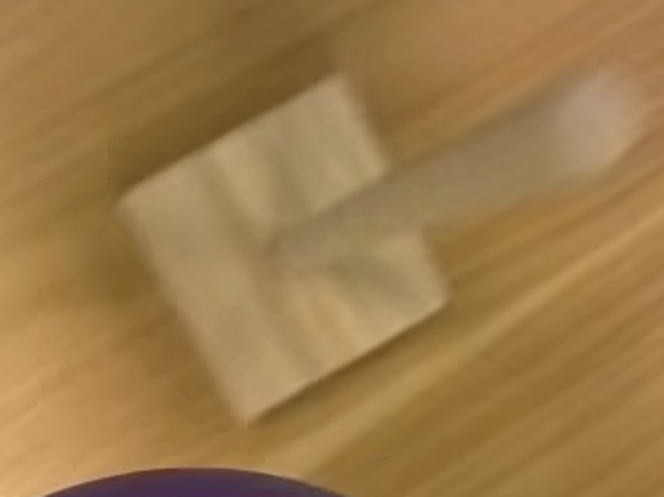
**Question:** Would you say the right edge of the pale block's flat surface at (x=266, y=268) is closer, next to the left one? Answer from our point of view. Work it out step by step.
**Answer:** Normal (right, down, forward): x=0.32, y=-0.09, z=-0.94
Result: No

